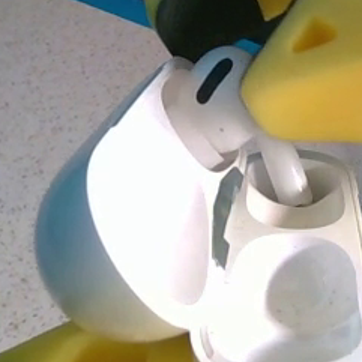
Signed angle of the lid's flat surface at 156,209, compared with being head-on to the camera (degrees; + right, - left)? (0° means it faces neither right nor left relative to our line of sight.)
45
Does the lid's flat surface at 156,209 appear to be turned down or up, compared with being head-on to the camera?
up
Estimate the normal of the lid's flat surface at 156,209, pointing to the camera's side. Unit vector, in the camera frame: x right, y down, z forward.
[0.69, -0.37, -0.63]
